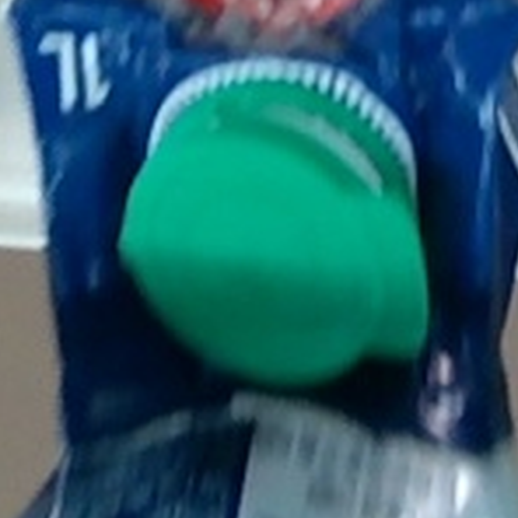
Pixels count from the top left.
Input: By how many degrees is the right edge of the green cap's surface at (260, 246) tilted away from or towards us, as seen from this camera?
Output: 21° towards
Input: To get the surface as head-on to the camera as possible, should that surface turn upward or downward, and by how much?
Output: turn it 32° up
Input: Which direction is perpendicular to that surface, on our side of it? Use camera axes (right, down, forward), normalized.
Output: x=-0.31, y=0.51, z=-0.80
